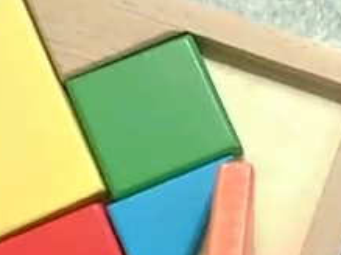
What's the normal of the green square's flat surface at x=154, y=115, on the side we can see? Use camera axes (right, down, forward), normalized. x=-0.19, y=-0.30, z=-0.94
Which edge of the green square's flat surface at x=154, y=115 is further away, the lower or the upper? upper
